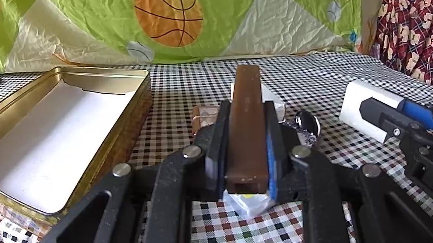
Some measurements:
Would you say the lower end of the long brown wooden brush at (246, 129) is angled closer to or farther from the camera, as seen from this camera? Closer.
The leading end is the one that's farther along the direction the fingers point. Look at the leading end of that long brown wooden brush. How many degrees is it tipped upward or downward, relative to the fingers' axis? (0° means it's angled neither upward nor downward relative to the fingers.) 7 degrees up.
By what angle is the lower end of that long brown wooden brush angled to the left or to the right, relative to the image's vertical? 2 degrees left.
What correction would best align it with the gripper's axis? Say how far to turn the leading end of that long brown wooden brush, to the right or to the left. Turn it 2 degrees left.
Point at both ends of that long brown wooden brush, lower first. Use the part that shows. (244, 194) and (249, 65)
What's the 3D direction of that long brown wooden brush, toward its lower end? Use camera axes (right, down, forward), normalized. [-0.13, 0.65, -0.75]
